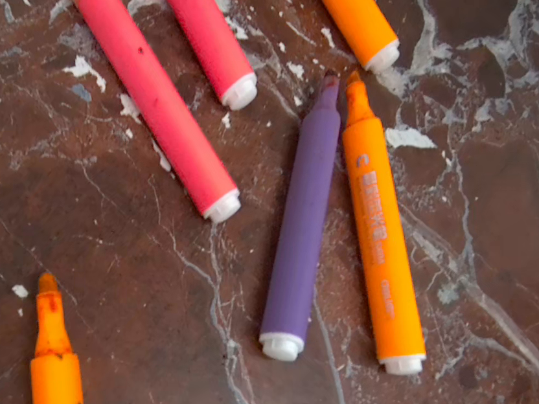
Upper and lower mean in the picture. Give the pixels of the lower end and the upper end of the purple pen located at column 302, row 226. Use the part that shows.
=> column 278, row 360 and column 330, row 74
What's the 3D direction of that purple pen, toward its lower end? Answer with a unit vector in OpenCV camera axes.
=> (-0.15, 0.82, -0.55)
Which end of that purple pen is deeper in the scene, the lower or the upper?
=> upper
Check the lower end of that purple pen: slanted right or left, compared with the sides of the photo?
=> left
